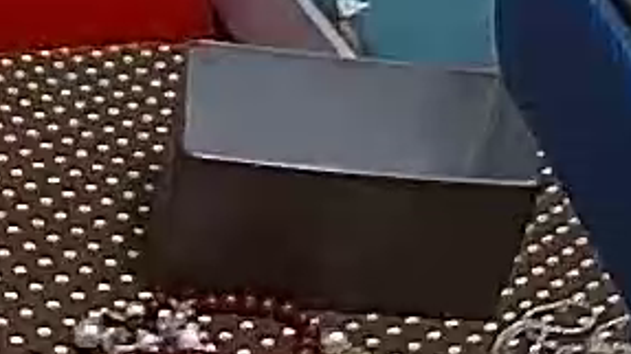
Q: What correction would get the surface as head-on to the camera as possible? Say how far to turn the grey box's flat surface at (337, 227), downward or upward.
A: Turn it 35 deg up
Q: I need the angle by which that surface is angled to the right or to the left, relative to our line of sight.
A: 6 deg right
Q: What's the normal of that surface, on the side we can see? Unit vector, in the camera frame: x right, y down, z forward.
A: [0.07, 0.54, -0.84]
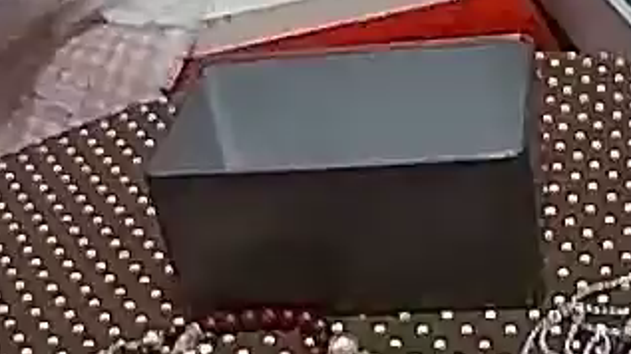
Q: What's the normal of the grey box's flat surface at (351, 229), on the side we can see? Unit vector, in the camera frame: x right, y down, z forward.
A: [-0.18, 0.54, -0.83]
